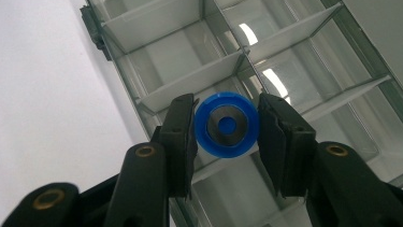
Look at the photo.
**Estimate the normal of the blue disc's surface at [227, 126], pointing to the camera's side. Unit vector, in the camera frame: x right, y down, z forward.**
[-0.02, 0.04, -1.00]

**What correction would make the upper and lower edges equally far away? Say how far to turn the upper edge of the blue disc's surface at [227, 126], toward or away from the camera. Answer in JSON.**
{"turn": "away", "degrees": 5}

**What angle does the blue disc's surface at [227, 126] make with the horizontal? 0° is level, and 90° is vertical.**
9°.

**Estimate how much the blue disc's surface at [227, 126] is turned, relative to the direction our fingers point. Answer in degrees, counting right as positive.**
-1

